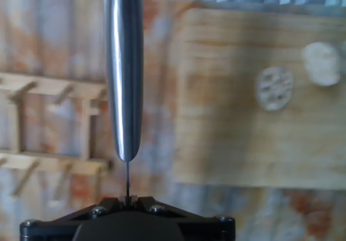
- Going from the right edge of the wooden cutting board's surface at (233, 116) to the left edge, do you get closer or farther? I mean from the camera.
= closer
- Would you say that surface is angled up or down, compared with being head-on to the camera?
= down
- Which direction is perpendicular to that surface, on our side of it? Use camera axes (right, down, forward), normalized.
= (0.14, 0.31, -0.94)
